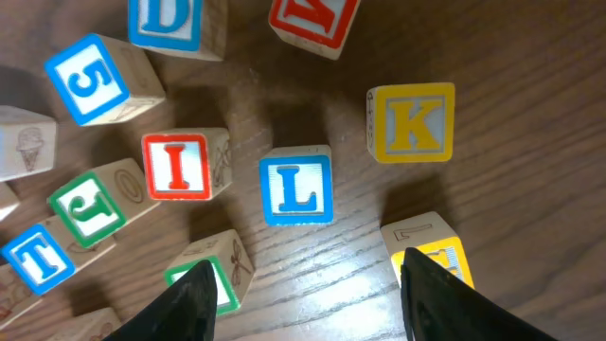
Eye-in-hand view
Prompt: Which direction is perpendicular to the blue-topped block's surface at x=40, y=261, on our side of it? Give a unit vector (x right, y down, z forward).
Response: [-0.09, 0.22, -0.97]

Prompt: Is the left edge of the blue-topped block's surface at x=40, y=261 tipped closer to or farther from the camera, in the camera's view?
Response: farther

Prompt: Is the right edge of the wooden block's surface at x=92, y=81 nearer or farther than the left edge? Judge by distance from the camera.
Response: nearer

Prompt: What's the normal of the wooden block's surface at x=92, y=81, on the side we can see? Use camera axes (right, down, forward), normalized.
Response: [-0.08, 0.21, -0.97]

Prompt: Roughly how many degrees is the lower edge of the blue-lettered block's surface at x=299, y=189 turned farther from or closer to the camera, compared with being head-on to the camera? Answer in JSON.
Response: {"direction": "farther", "degrees": 16}

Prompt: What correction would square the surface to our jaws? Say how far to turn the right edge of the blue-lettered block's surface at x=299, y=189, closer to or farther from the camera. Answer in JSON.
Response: {"turn": "farther", "degrees": 6}

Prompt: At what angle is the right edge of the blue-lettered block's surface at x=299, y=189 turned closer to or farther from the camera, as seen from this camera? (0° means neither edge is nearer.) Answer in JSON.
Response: {"direction": "closer", "degrees": 7}

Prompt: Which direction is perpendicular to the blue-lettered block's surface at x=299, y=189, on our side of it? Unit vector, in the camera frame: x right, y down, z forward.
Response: [-0.10, 0.21, -0.97]

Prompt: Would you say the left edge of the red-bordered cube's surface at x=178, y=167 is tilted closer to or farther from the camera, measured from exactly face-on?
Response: farther

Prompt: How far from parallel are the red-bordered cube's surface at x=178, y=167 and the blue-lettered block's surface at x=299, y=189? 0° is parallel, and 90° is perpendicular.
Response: 1 deg

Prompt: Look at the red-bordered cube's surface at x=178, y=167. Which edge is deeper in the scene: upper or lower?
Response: the lower edge

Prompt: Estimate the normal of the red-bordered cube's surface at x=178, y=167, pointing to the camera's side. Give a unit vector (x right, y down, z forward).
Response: [-0.09, 0.21, -0.97]

